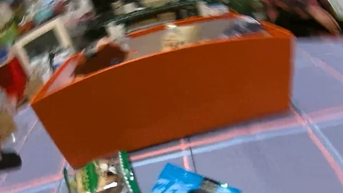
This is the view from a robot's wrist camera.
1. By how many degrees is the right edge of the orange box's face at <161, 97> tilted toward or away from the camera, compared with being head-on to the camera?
away from the camera by 7 degrees
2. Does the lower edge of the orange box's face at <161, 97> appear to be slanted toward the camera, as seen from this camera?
no
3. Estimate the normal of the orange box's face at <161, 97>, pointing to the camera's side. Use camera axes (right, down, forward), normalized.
x=0.15, y=0.46, z=-0.88
